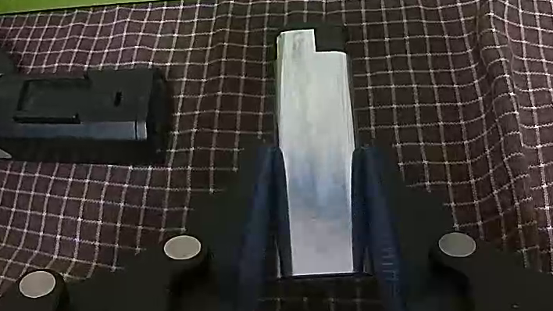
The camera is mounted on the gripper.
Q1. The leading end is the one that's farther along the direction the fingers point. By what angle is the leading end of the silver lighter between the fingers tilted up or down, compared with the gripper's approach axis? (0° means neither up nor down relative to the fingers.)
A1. Up by 37 degrees

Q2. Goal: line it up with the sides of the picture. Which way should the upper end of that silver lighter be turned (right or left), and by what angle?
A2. Turn it right by 3 degrees

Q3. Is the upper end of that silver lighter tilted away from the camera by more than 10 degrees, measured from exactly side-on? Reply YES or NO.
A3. YES

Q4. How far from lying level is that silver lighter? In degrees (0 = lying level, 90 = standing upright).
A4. 2 degrees

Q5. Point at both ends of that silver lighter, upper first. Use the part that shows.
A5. (x=312, y=28) and (x=324, y=275)

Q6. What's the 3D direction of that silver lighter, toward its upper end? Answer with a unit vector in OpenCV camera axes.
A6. x=0.00, y=-0.92, z=0.40

